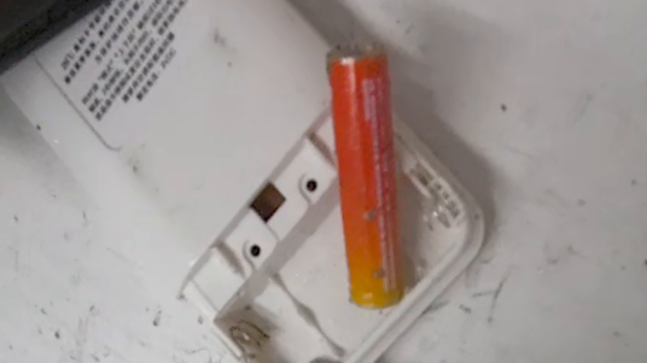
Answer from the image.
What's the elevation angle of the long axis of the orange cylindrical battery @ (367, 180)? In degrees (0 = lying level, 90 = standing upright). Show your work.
Ends: upper (355, 46); lower (379, 308)
Axis, lower to upper (right, down, forward): (-0.12, -0.97, -0.22)
Up: (-0.32, -0.11, -0.94)
Result: 21 degrees
